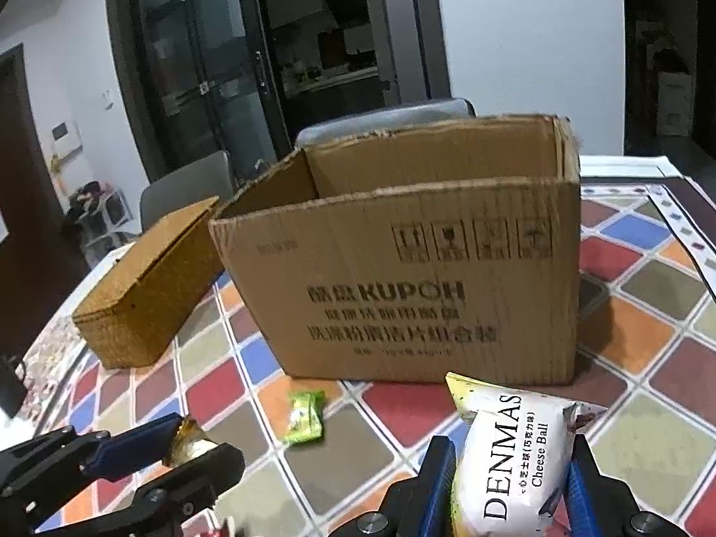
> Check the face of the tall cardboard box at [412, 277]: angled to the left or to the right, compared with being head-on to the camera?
left
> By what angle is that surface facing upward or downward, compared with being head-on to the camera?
38 deg down
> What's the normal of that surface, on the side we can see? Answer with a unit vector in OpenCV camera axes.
x=-0.35, y=0.58, z=-0.73
